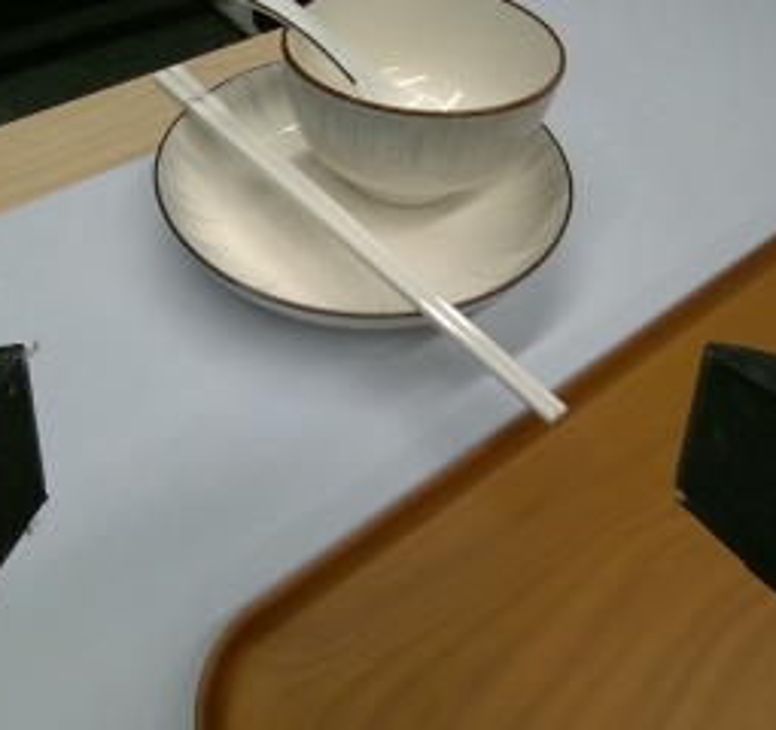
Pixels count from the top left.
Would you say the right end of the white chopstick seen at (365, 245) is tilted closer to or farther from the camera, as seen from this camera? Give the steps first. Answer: Ends: right (560, 415); left (160, 69)
Axis, left to right (right, down, forward): x=0.64, y=0.64, z=-0.43
Result: closer to the camera
